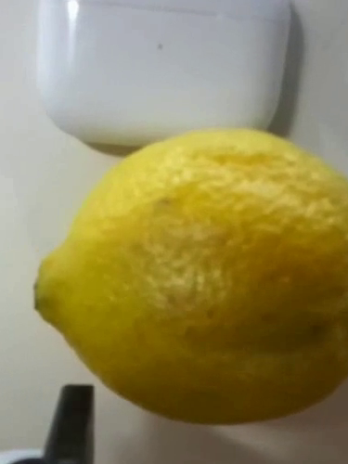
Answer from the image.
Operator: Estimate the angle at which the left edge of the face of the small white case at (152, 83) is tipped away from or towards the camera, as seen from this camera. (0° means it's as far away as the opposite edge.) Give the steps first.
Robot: Normal (right, down, forward): (0.04, 0.08, -1.00)
Result: 0 degrees
